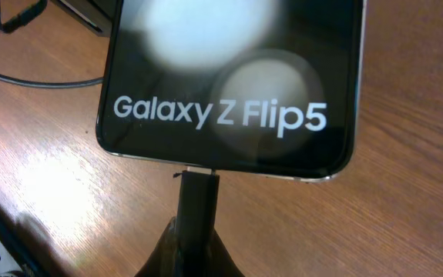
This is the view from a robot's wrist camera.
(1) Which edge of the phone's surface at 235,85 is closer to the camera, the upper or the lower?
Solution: lower
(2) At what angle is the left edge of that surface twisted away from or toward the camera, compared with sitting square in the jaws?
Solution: away by 17°
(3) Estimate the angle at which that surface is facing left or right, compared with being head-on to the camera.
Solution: left by 9°
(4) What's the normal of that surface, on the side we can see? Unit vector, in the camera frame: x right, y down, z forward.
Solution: [-0.19, -0.16, -0.97]
